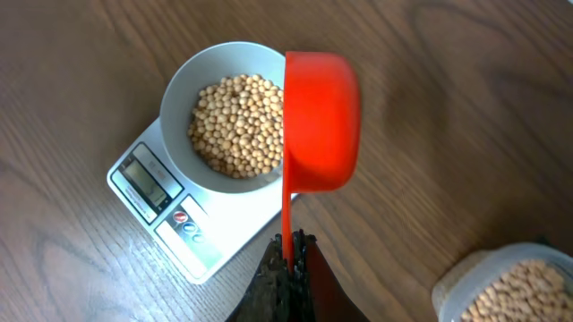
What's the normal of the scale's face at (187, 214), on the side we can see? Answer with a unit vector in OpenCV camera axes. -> [-0.15, 0.01, -0.99]
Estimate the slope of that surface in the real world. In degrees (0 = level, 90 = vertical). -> 6 deg
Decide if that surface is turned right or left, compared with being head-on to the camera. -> left
